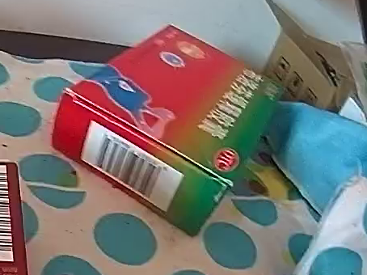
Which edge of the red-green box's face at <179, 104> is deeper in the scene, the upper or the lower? the upper edge
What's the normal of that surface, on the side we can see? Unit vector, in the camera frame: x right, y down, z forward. (0.34, -0.77, -0.54)
